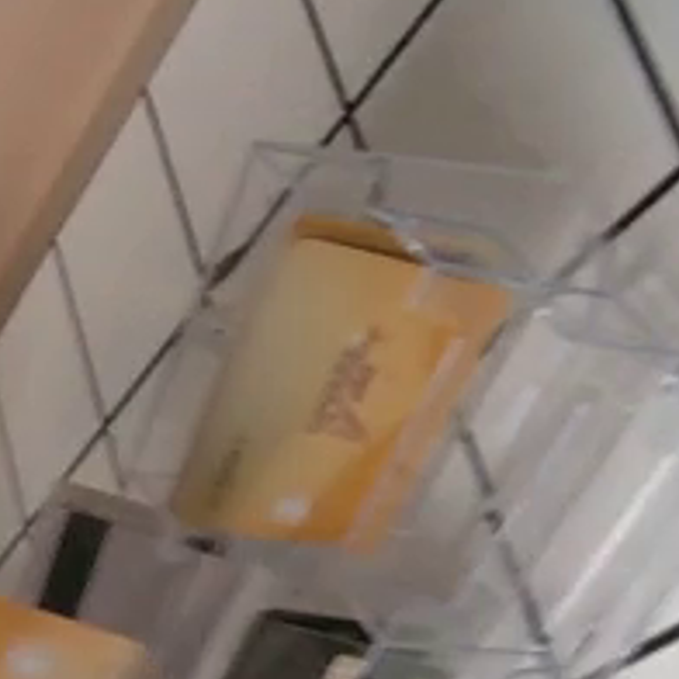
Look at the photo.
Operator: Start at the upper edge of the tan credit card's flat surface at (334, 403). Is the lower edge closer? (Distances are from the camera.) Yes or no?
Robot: no
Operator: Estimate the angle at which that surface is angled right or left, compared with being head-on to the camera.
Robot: 12° right
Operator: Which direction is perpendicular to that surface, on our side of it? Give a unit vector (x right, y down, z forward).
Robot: x=0.17, y=0.55, z=-0.82
